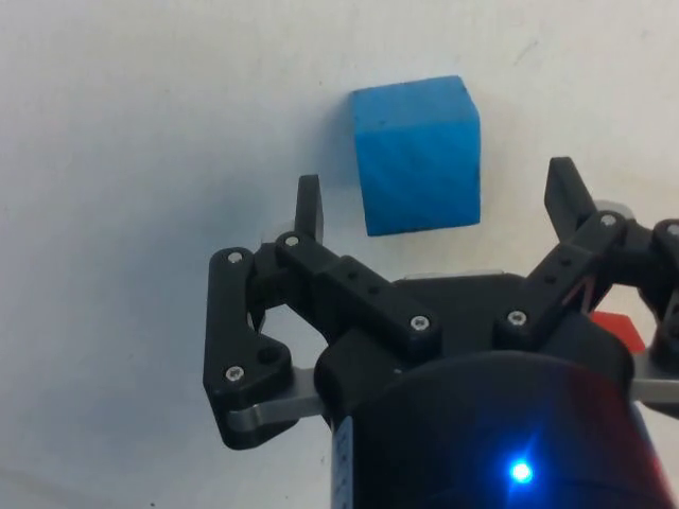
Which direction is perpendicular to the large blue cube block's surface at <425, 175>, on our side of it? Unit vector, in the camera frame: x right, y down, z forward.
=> [-0.04, 0.57, -0.82]
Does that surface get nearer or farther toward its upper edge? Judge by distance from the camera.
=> Nearer.
